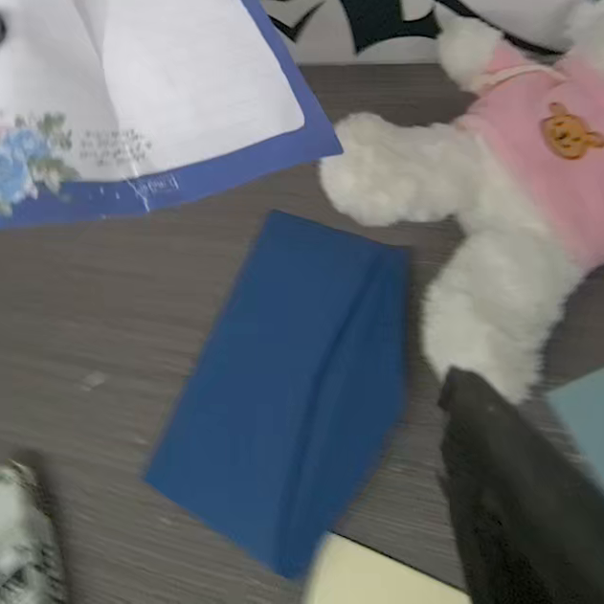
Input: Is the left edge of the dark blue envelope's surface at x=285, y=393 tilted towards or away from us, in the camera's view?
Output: away from us
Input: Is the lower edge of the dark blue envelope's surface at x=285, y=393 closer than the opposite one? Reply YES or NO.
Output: YES
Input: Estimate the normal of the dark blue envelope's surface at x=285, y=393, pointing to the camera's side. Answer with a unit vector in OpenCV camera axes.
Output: [-0.21, -0.45, -0.87]
